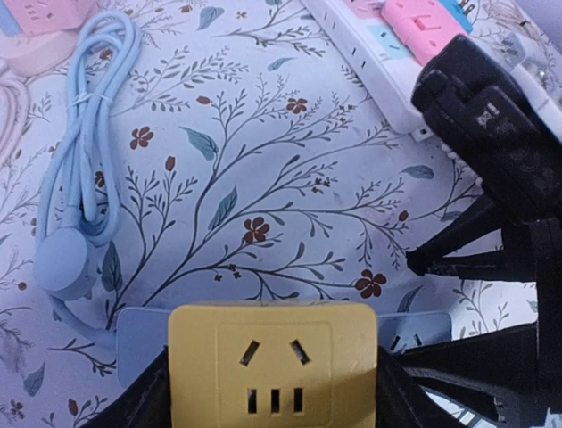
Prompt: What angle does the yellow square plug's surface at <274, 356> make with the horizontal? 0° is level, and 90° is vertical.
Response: 1 degree

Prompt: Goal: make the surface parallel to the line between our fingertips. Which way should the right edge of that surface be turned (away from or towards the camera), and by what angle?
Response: turn it towards the camera by 4 degrees

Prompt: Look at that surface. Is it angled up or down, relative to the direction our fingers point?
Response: up

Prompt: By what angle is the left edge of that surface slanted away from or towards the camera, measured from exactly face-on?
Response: towards by 3 degrees

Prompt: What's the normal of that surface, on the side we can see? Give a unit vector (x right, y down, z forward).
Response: x=0.08, y=-0.24, z=-0.97

